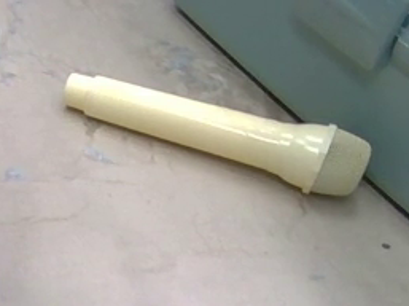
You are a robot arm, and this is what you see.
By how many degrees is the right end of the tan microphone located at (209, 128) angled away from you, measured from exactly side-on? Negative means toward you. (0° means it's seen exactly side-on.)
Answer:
-8
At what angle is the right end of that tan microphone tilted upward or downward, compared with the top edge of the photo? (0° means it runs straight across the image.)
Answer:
Down by 16°.
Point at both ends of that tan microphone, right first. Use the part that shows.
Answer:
(363, 172) and (64, 89)
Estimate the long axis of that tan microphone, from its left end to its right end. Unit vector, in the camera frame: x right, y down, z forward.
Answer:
[0.94, 0.31, -0.14]
